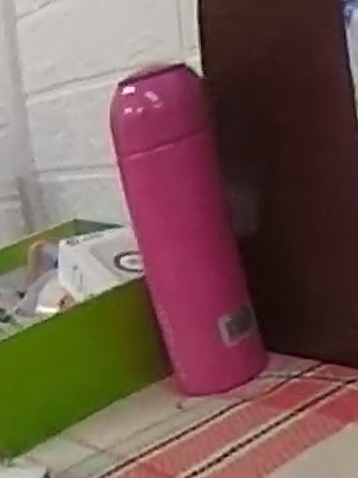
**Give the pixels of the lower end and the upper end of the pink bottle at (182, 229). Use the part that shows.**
(226, 390) and (152, 65)

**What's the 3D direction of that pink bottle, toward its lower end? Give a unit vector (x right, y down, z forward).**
x=0.26, y=0.94, z=0.20

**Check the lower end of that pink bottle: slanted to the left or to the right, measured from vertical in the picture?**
To the right.

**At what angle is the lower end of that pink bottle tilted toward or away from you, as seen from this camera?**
11 deg away from me.

